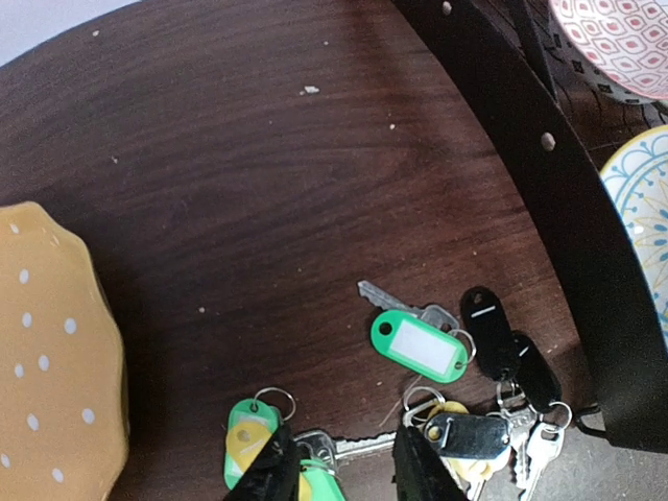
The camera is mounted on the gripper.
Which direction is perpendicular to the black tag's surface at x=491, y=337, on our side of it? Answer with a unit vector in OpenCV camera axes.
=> [-0.05, -0.35, -0.93]
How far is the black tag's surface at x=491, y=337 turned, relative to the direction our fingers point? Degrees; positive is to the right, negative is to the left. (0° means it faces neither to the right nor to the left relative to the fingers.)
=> 0
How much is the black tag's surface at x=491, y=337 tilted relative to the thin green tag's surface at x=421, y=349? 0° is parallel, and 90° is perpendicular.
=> 3°.
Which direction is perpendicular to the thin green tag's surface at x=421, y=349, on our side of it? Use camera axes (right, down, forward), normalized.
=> [-0.03, -0.30, -0.95]
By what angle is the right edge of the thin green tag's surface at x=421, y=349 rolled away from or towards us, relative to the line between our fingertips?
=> Away from us by 1°.
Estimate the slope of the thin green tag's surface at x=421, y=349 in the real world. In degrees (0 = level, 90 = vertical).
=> 5°.
